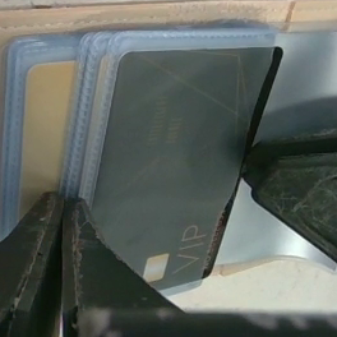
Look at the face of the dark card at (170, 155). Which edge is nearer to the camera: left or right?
the left edge
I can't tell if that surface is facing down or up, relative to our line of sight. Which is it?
down
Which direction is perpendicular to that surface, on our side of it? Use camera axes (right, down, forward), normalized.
[0.50, 0.48, -0.72]
